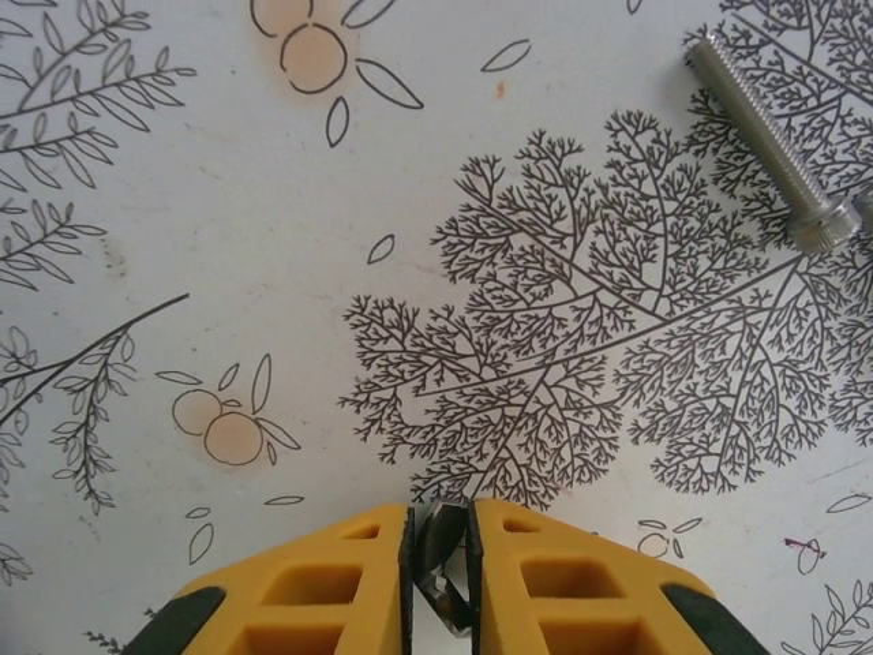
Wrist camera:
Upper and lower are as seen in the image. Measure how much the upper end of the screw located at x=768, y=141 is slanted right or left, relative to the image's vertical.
left by 33°
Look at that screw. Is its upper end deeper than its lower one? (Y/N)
N
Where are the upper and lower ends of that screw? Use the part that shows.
x=701, y=39 and x=836, y=246
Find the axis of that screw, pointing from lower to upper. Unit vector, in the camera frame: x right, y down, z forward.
x=-0.60, y=-0.79, z=-0.11
